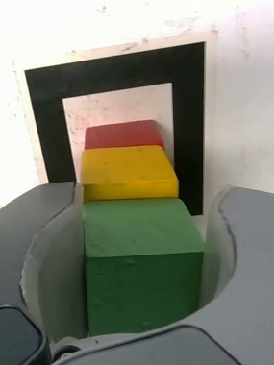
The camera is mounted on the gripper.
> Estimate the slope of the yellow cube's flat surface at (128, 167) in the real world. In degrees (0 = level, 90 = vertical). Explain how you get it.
Normal (right, down, forward): x=0.00, y=-0.90, z=-0.45
Up: x=0.10, y=0.43, z=-0.90
Result: 89 degrees
